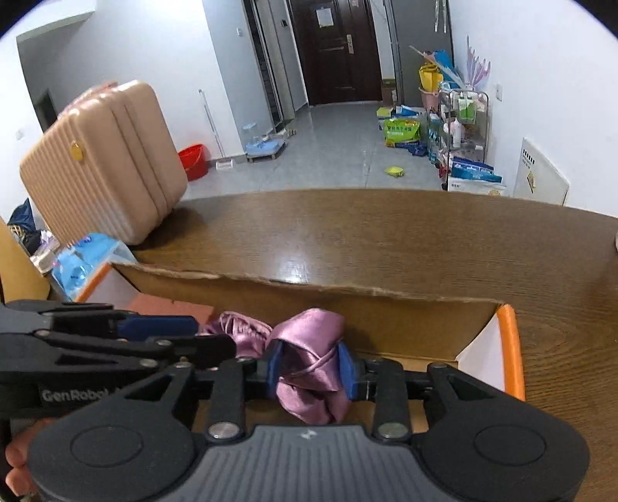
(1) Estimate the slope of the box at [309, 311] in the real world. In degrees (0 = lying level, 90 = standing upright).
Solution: 3 deg
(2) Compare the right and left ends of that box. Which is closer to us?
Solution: the right end
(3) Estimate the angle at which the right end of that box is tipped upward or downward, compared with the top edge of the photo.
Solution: downward by 9 deg
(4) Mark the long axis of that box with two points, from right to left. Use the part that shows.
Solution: [535, 340] and [84, 267]
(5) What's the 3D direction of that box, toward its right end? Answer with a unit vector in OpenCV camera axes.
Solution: [0.95, 0.10, -0.29]
